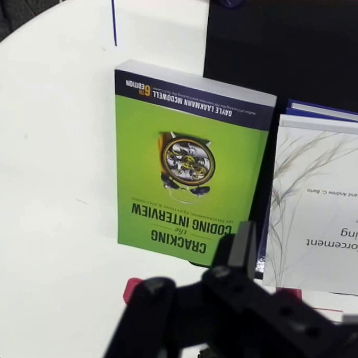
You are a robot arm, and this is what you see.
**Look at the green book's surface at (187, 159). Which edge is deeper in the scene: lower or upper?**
the lower edge

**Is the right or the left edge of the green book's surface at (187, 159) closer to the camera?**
the right edge

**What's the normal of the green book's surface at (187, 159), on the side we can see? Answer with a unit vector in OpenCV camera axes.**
[-0.31, 0.49, -0.81]

